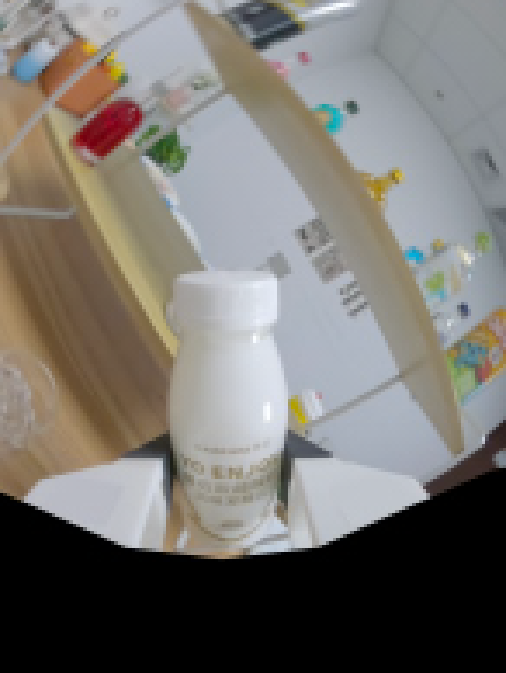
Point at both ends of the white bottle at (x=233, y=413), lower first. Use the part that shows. (x=231, y=550) and (x=233, y=272)
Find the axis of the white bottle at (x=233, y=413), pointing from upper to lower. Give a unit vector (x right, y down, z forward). [-0.01, 0.97, 0.24]
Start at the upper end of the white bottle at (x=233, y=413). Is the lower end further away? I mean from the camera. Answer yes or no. yes
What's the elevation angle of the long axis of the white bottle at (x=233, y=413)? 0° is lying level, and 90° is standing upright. 31°
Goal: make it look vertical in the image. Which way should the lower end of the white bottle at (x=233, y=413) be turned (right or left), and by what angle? 0°
